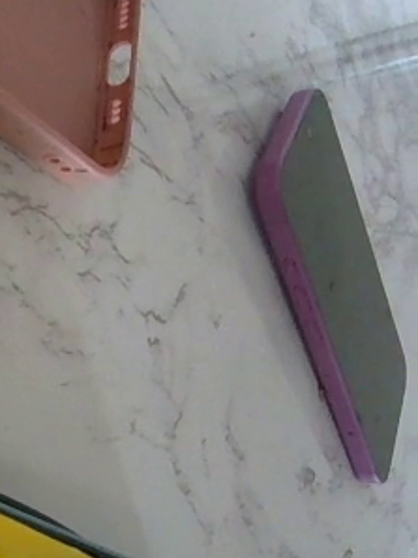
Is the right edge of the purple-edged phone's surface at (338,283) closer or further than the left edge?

Further

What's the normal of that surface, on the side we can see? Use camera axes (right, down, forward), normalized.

(0.92, -0.06, -0.39)

